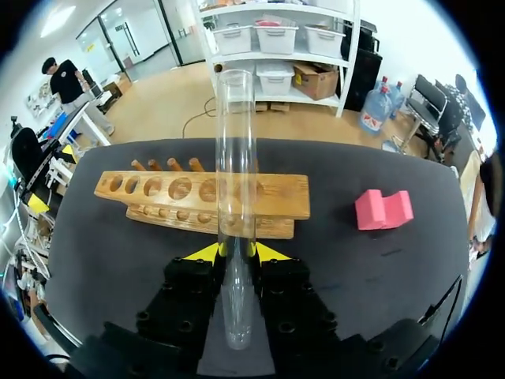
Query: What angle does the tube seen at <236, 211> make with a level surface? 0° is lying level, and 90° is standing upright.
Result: 25 degrees
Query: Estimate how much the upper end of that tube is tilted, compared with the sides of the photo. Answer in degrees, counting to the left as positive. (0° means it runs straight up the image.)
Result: 1
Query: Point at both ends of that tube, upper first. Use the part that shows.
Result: <236, 69> and <239, 349>
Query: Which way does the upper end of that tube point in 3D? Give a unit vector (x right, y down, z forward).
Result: x=-0.01, y=-1.00, z=0.04
